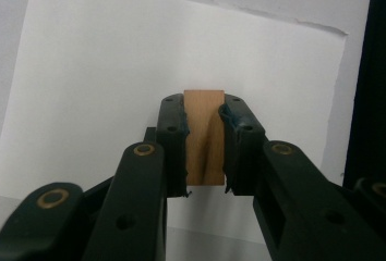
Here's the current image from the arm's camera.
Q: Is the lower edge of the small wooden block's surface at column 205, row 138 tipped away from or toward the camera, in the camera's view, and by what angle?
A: Away by 5°
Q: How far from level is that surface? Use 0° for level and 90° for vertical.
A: 4°
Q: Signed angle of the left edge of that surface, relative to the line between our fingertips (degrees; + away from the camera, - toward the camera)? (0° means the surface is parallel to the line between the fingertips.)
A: 1
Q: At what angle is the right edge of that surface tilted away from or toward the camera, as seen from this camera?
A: Away by 3°
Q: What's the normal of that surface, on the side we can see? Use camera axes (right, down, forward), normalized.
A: x=0.01, y=0.06, z=-1.00
